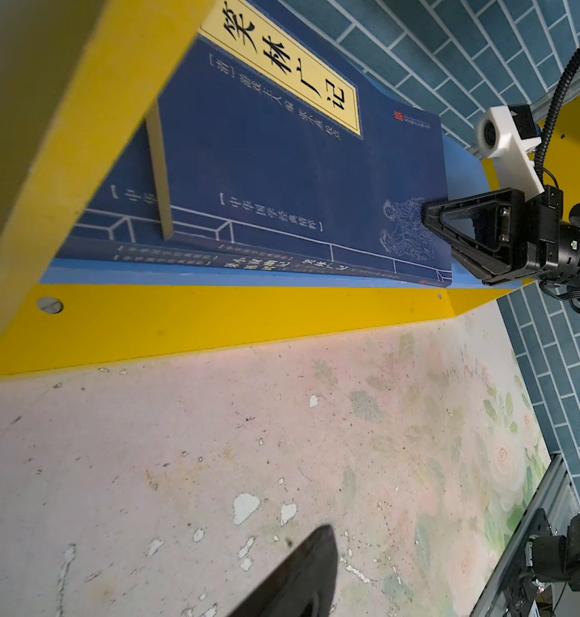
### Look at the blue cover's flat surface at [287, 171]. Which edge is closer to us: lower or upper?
Lower

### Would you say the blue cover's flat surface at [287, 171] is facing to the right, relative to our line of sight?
Yes

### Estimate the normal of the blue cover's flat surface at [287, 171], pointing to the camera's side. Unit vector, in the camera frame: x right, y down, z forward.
(0.54, -0.21, -0.82)

